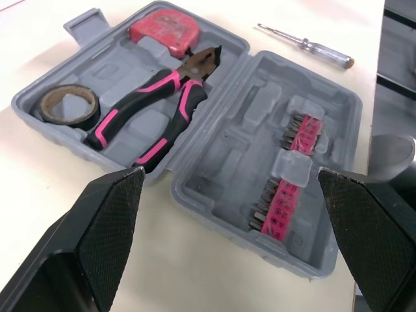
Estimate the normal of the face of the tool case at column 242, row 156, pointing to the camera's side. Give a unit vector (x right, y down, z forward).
[0.19, -0.48, -0.86]

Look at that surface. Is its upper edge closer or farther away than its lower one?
Farther away.

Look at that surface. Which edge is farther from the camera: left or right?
Right.

